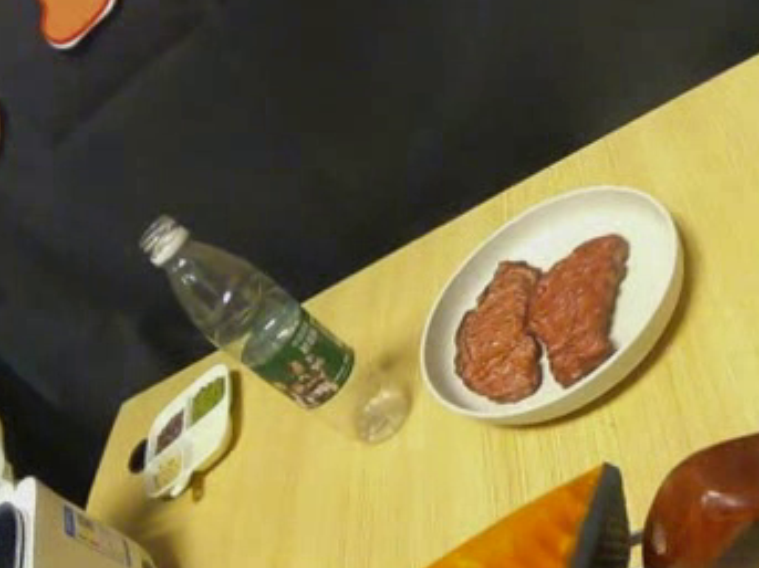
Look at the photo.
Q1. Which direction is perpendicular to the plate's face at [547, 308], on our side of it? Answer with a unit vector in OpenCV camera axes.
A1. [-0.65, -0.62, -0.45]

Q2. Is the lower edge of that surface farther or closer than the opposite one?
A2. closer

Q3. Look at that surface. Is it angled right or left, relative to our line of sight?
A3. left

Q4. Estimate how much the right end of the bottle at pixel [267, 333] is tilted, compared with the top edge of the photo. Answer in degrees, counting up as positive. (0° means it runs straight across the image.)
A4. -40

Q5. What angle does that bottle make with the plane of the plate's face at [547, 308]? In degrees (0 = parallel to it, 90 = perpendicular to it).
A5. 82°

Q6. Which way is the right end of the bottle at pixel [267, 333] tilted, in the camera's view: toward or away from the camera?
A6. away

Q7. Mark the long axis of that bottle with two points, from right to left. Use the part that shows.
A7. [396, 431] and [150, 225]

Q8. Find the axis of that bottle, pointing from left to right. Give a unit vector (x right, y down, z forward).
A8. [0.67, 0.67, 0.32]

